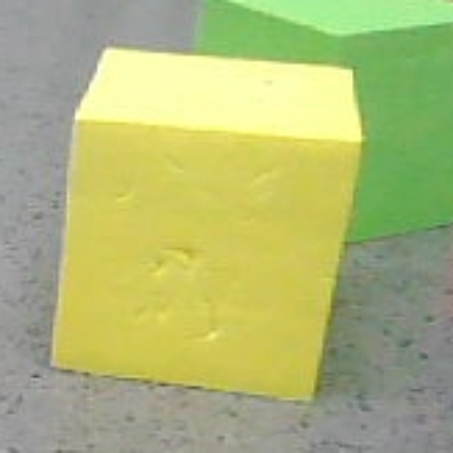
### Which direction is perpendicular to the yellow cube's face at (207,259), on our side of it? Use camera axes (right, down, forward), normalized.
x=-0.03, y=0.35, z=-0.94

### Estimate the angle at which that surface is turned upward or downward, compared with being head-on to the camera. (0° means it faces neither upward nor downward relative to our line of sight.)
Down by 22 degrees

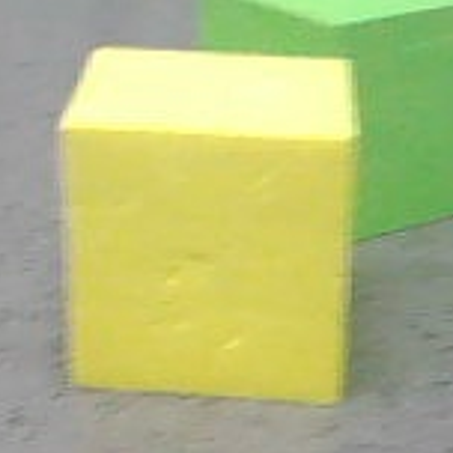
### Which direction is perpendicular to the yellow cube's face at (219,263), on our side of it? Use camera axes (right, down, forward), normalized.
x=-0.06, y=0.37, z=-0.93

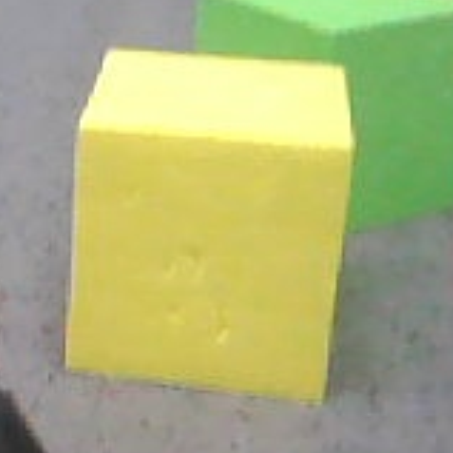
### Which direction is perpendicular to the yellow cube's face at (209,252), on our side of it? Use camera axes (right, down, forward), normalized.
x=-0.04, y=0.37, z=-0.93

